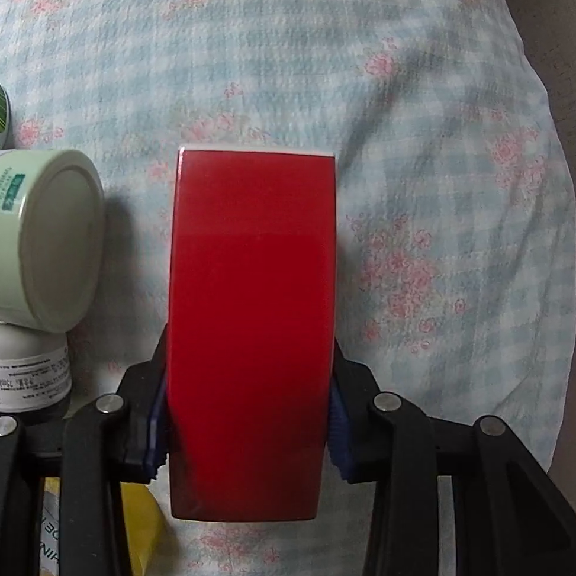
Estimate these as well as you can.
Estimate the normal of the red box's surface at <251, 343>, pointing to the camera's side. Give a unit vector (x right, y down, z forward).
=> x=0.13, y=0.03, z=-0.99
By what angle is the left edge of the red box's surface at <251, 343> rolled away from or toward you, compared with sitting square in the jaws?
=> 0°.
